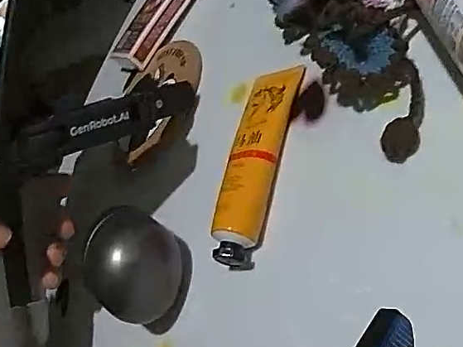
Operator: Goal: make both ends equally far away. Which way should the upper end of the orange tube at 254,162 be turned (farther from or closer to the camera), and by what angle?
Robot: turn it 28 degrees closer to the camera
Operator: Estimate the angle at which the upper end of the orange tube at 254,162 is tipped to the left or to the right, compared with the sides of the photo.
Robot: 15 degrees right
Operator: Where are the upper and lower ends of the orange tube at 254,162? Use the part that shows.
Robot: 286,60 and 229,267
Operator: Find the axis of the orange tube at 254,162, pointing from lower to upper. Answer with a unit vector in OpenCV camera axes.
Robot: (0.26, -0.87, 0.42)
